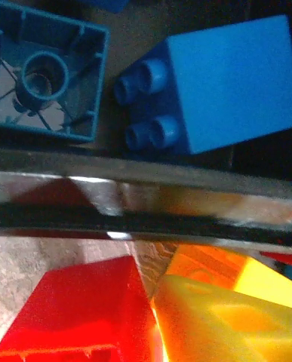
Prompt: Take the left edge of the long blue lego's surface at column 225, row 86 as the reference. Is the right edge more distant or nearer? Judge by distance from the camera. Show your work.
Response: Normal (right, down, forward): x=0.48, y=0.04, z=-0.88
Result: More distant

